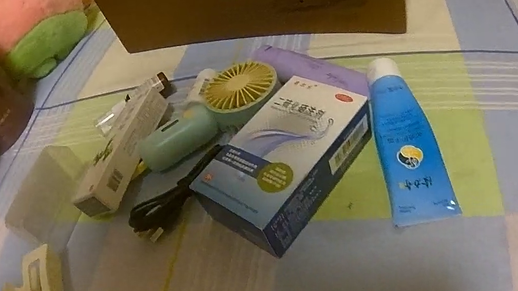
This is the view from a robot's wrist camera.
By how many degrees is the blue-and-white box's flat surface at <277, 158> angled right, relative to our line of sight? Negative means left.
-17
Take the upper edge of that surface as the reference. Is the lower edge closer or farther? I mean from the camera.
Closer.
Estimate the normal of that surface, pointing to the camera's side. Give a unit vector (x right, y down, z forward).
[-0.27, -0.65, -0.71]
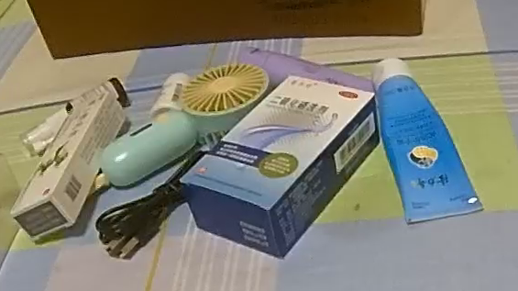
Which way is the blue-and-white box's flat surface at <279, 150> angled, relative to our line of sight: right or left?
Left.
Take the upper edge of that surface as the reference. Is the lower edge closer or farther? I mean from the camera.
Closer.
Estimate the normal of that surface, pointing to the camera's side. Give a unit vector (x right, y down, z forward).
[-0.18, -0.78, -0.59]
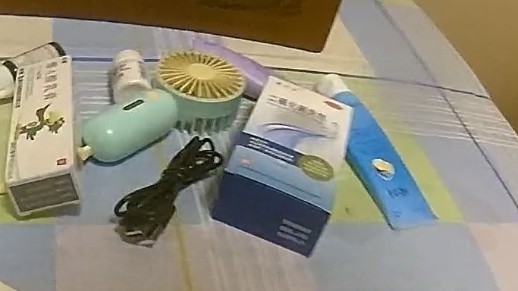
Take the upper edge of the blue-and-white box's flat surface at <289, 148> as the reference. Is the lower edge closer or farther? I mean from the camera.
Closer.
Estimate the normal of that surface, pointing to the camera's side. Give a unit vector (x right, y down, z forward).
[0.27, -0.76, -0.59]
